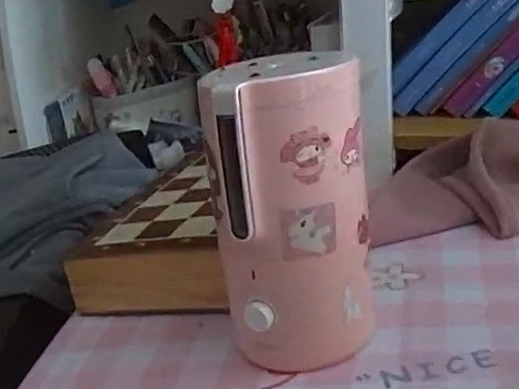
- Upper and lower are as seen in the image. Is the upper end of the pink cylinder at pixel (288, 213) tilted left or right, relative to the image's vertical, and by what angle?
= 6 degrees left.
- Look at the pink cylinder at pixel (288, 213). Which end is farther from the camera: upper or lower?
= The lower end.
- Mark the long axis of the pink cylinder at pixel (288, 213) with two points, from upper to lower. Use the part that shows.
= (276, 56) and (310, 370)
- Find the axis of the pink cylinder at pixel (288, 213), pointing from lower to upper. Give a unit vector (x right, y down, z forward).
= x=-0.14, y=-0.93, z=-0.33
